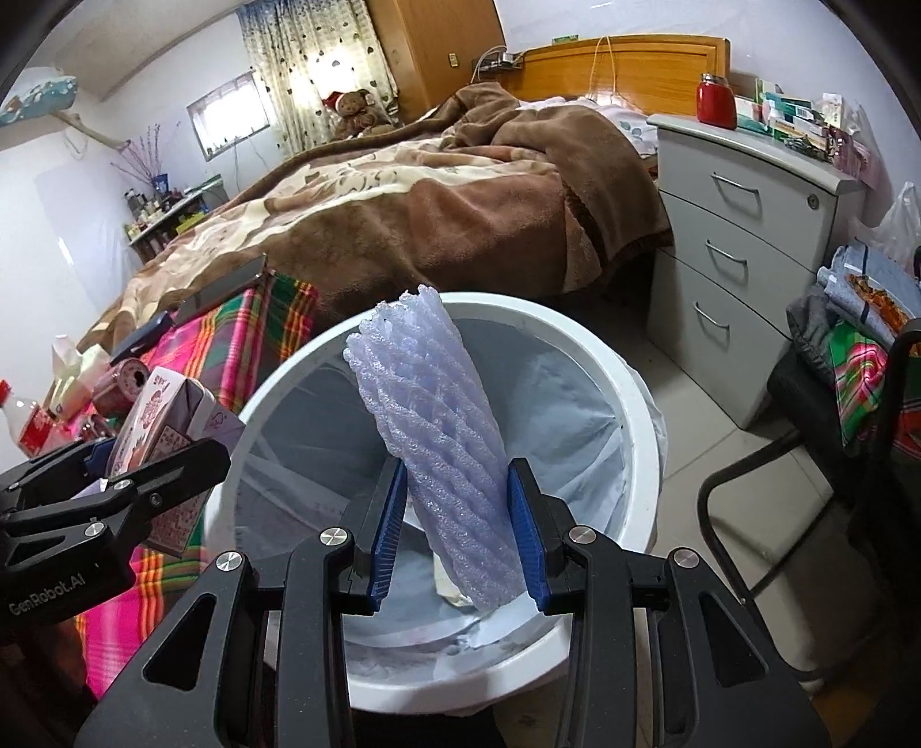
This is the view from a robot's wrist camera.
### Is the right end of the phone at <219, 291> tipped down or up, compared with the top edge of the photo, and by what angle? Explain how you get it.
Ends: right <270, 264>; left <171, 322>
Result: Up by 30°.

